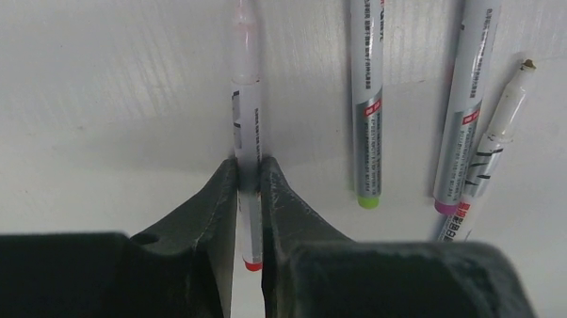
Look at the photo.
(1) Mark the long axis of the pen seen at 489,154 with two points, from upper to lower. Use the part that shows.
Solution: 527,59 and 452,247
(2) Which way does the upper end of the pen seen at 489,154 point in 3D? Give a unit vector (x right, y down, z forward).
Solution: [0.07, -0.81, -0.59]
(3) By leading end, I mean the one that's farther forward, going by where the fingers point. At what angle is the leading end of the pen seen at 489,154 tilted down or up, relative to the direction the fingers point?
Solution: Up by 70°
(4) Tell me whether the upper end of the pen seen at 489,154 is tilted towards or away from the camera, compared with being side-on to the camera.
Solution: Towards the camera
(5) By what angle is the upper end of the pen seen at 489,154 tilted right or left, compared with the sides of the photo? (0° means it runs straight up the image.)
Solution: Right by 22°
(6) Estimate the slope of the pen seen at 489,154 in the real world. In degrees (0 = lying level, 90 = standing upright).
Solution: 4°
